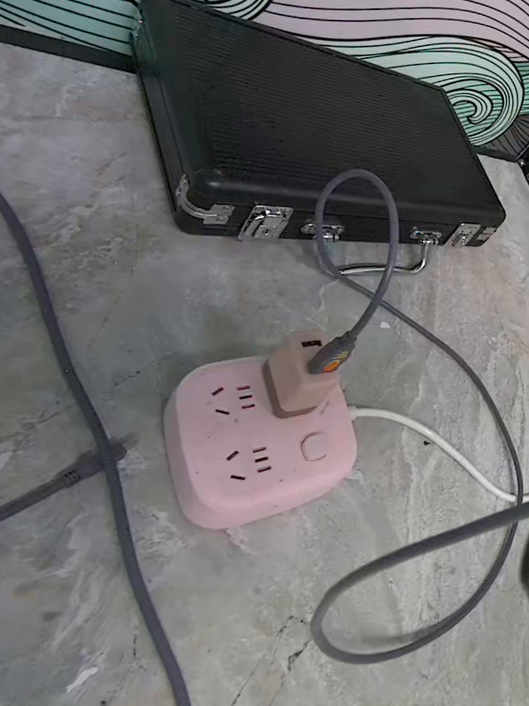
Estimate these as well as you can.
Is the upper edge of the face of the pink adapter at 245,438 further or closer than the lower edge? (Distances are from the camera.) further
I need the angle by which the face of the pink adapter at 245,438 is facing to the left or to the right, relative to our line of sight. 15° right
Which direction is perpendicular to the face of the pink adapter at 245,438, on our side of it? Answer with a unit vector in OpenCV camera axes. x=0.27, y=-0.47, z=-0.84
